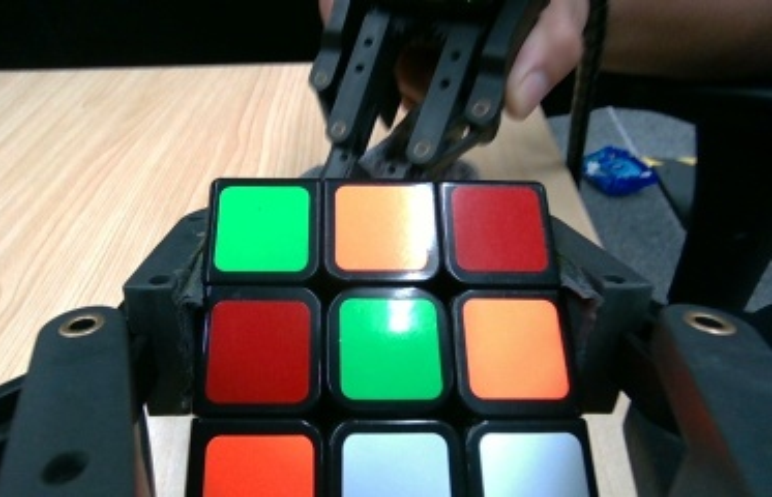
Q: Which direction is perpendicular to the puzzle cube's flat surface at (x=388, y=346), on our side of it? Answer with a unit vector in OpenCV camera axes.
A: x=0.08, y=-0.30, z=-0.95
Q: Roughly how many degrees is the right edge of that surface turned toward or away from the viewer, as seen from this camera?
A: 5° away from the viewer
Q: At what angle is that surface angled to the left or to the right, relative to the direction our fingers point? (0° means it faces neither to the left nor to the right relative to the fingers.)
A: 2° to the left
